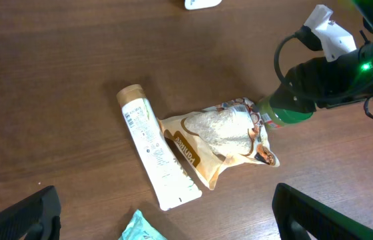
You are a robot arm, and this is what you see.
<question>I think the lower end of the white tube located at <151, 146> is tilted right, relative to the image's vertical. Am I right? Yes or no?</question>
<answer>Yes</answer>
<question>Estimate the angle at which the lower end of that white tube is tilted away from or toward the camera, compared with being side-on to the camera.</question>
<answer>Toward by 4 degrees</answer>
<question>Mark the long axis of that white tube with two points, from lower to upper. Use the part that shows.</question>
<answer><179, 207> and <125, 87></answer>
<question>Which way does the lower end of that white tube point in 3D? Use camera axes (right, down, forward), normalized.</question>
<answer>x=0.43, y=0.90, z=-0.11</answer>
